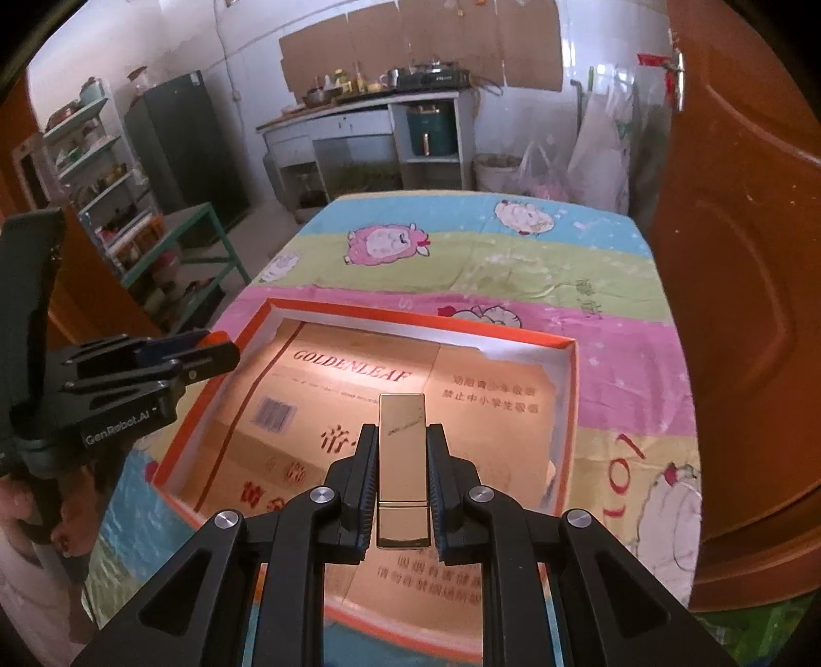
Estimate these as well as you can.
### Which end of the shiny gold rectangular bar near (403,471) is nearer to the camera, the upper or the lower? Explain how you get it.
Ends: upper (399,393); lower (406,548)
Axis, lower to upper (right, down, forward): [-0.05, -0.73, 0.68]
Result: The lower end

